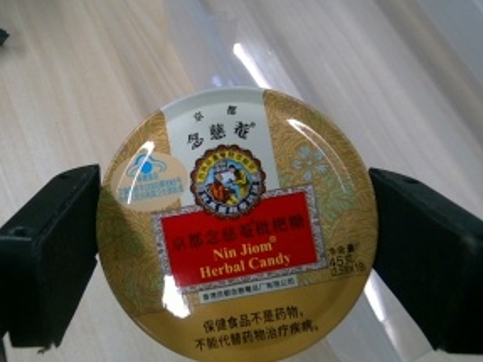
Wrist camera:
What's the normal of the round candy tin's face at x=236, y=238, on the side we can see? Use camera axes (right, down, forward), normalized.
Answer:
(0.10, 0.02, -0.99)
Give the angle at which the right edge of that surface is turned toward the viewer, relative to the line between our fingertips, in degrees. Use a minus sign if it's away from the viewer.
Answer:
2
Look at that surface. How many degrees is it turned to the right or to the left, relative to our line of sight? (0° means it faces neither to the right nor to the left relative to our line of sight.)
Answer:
5° to the right
